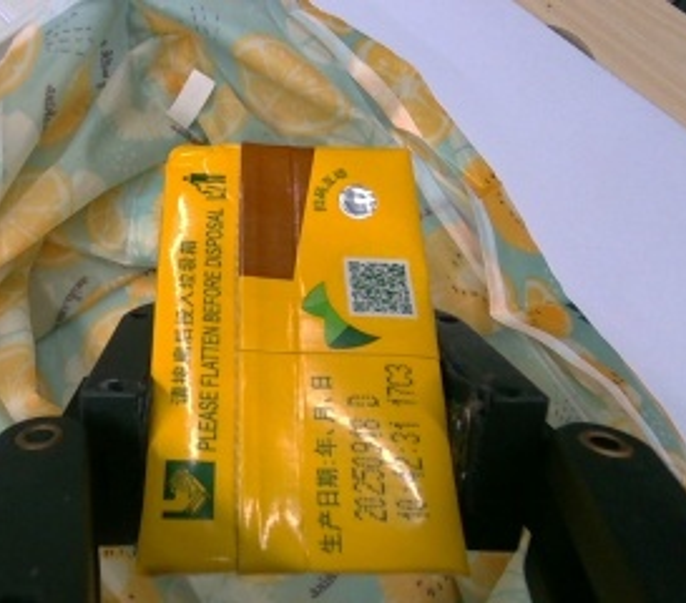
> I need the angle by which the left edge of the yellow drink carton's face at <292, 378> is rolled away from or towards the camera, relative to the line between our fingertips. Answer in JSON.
{"direction": "away", "degrees": 1}
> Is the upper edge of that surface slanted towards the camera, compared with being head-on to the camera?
No
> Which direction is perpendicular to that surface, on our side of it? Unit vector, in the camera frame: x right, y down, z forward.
(0.18, -0.39, -0.90)
